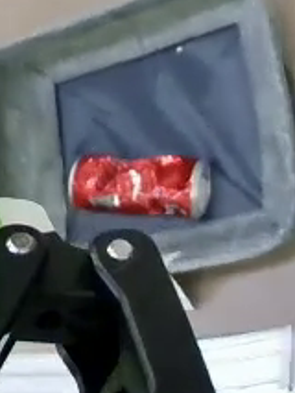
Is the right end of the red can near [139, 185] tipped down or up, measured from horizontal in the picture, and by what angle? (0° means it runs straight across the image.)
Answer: 3 degrees down.
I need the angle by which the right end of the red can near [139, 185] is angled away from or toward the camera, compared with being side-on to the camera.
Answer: 18 degrees toward.
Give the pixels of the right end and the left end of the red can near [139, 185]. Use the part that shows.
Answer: [210, 189] and [68, 180]
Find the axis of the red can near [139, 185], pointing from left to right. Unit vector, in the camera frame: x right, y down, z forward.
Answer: (0.95, 0.09, -0.30)
